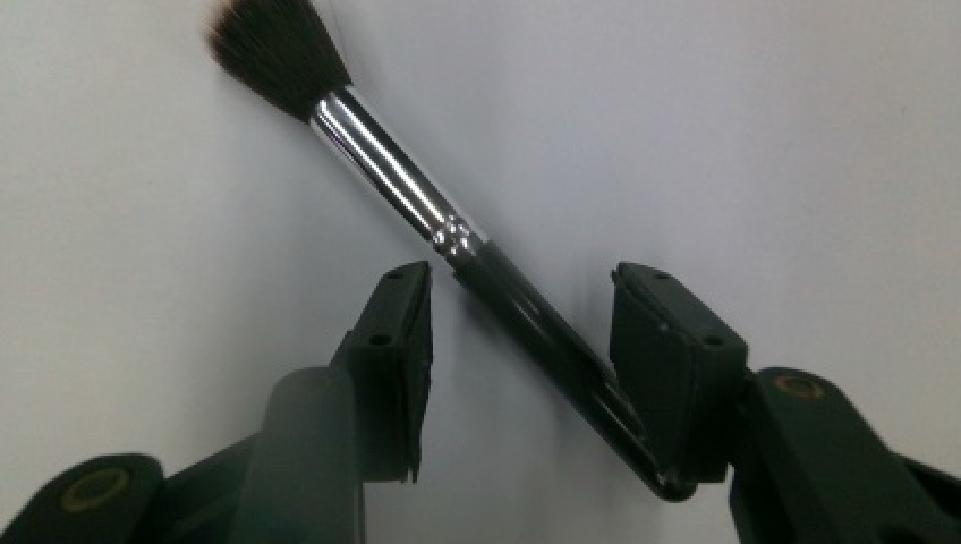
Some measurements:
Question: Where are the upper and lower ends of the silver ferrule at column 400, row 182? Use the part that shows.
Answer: column 320, row 100 and column 473, row 256

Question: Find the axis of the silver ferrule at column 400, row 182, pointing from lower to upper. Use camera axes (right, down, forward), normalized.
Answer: (-0.70, -0.71, -0.03)

